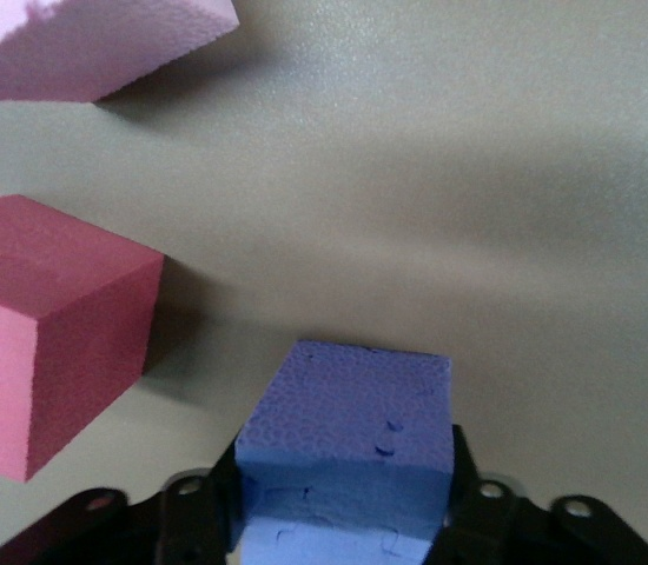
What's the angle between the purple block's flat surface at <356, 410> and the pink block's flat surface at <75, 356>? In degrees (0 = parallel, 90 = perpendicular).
77°
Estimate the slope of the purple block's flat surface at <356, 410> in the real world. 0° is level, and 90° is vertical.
89°
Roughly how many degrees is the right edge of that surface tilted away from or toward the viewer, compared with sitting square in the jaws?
away from the viewer by 8°
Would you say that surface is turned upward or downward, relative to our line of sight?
upward
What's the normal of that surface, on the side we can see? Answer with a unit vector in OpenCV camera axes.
[0.08, -0.94, -0.34]
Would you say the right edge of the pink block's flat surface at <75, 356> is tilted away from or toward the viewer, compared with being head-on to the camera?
away from the viewer
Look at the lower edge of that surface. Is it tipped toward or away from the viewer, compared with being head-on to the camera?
away from the viewer
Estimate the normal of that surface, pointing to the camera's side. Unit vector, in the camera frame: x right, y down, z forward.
[0.93, 0.36, -0.10]
